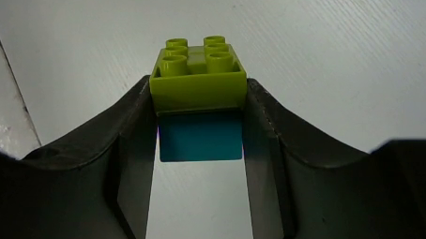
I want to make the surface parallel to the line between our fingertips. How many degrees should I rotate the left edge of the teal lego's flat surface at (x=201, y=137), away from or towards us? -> Turn it away from us by 2 degrees.
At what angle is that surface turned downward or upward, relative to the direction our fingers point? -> Up by 27 degrees.
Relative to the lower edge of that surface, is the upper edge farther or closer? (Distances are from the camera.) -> Closer.
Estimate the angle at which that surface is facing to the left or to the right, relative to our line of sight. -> Right by 1 degree.
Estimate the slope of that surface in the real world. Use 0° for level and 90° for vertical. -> 41 degrees.
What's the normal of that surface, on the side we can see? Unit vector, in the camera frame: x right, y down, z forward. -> (0.04, 0.57, -0.82)
